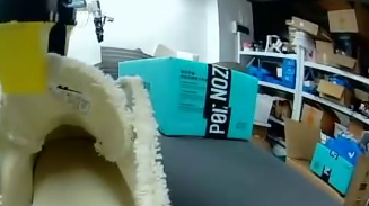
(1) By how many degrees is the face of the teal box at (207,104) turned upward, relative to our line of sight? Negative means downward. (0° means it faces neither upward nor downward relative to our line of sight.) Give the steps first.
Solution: Normal (right, down, forward): (0.50, 0.15, -0.85)
Result: -12
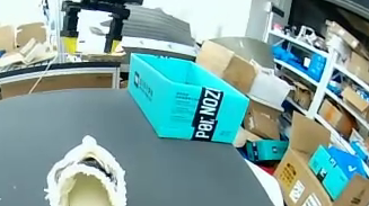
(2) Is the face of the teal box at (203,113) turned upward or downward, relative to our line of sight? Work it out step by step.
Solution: Normal (right, down, forward): (0.39, 0.39, -0.83)
Result: down
